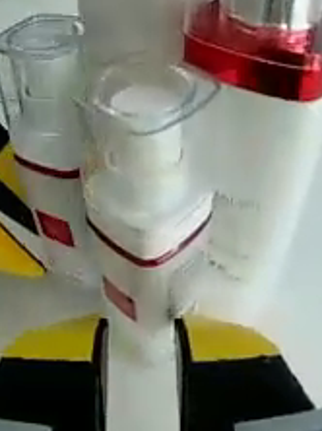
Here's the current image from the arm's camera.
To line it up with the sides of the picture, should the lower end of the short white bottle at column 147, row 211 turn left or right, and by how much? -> turn it 2° left
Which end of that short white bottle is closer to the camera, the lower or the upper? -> upper
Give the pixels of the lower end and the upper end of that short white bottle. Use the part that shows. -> column 151, row 358 and column 142, row 62
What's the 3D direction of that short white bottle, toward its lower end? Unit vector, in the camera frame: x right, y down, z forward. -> [0.01, 0.75, 0.66]
